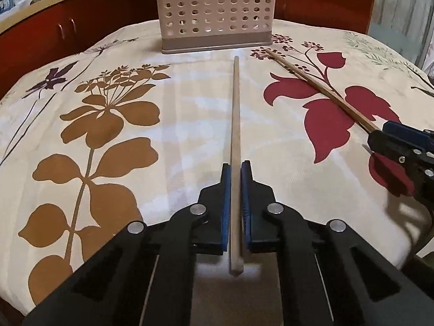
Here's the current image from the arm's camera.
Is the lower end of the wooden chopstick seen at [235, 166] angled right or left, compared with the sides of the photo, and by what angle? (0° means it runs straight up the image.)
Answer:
0°
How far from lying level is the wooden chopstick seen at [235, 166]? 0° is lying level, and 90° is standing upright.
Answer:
0°
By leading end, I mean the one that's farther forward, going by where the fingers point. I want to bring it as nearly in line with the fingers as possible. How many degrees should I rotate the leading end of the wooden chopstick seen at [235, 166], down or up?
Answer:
Turn it 26° down
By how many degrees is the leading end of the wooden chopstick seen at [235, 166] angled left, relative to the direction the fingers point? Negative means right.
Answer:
-1
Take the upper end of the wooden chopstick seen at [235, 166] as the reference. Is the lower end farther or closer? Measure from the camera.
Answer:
Closer
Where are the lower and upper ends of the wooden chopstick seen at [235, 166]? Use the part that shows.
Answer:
[235, 275] and [236, 56]
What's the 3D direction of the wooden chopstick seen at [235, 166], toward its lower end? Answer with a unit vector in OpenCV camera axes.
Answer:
(-0.06, 0.81, -0.59)
